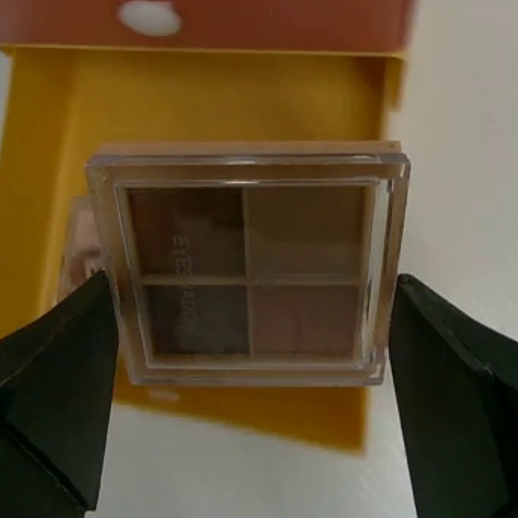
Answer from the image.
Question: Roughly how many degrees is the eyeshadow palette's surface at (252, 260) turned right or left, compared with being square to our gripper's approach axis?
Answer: 1 degree left

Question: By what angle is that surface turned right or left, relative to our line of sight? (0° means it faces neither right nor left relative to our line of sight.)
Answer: 1 degree left

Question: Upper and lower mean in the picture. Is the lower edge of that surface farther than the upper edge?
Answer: yes

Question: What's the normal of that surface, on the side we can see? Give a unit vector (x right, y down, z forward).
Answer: x=-0.01, y=0.60, z=-0.80

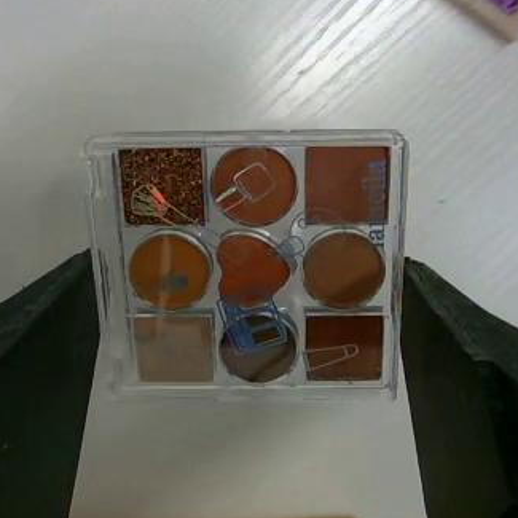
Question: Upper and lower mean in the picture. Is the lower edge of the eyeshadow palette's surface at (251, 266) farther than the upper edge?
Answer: yes

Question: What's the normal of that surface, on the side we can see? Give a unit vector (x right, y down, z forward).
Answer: x=-0.05, y=0.34, z=-0.94

